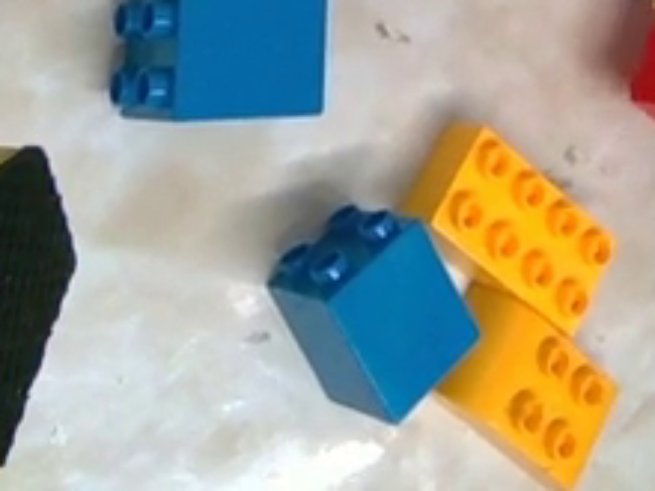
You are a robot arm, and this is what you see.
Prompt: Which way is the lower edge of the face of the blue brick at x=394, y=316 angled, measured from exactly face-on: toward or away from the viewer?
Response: away

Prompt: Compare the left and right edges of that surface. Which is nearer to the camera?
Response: left

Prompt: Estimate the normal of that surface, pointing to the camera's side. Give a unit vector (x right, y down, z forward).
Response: [0.50, 0.12, -0.86]

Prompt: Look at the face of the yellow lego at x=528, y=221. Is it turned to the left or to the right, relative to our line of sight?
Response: right

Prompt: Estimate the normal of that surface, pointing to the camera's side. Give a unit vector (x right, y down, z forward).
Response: [0.48, 0.12, -0.87]

